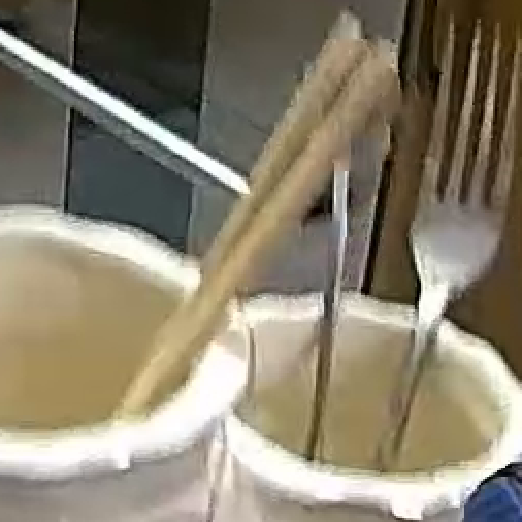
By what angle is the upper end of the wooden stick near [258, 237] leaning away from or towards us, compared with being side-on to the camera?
16° towards
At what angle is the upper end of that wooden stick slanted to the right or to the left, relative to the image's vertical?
36° right
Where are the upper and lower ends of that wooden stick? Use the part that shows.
[391, 50] and [118, 421]
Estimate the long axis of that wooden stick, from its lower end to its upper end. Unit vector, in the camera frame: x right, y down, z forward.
(0.58, -0.77, -0.28)
